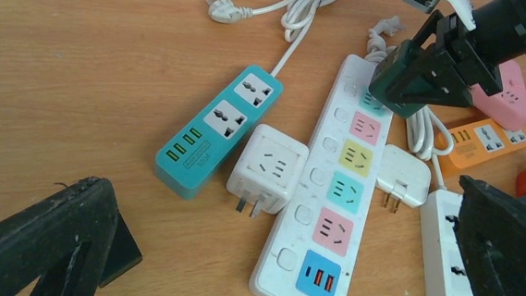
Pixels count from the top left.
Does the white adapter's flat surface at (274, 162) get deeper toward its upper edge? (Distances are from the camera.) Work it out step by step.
Normal (right, down, forward): x=0.23, y=-0.41, z=-0.88
Result: yes

